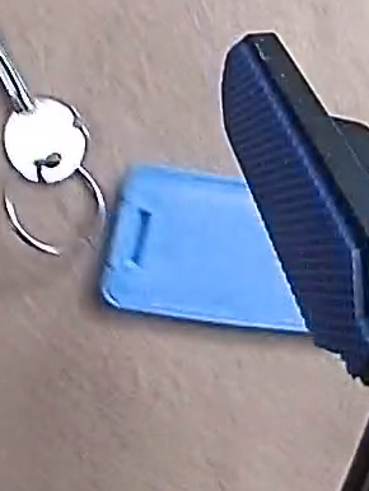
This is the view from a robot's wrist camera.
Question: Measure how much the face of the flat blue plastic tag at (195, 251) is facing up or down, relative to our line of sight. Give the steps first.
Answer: Normal (right, down, forward): [0.11, 0.10, -0.99]
Result: 6 deg down.

